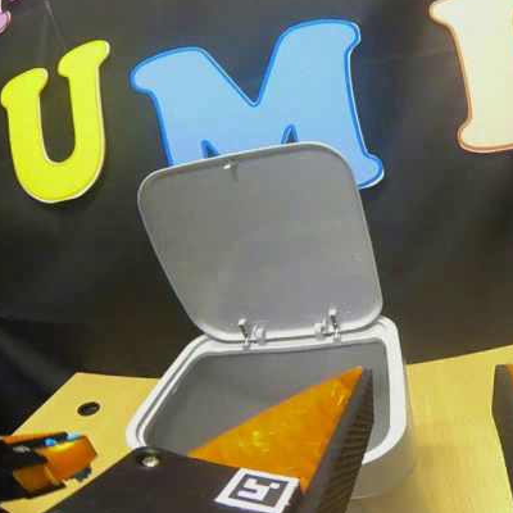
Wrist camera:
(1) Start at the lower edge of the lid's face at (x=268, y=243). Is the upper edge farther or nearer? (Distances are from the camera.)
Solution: Nearer.
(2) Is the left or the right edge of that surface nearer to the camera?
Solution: The right edge.
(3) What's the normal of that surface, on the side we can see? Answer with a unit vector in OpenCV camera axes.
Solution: [-0.22, 0.42, -0.88]
